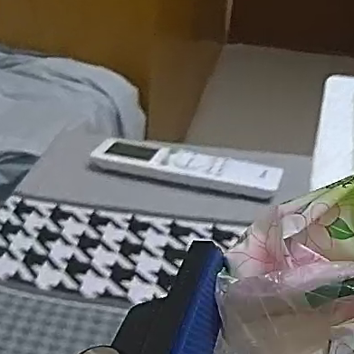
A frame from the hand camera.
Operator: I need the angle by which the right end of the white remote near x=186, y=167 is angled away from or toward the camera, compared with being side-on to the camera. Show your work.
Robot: Ends: right x=281, y=184; left x=91, y=149
Axis, left to right (right, down, forward): (0.95, 0.17, -0.24)
Result: 14 degrees toward the camera
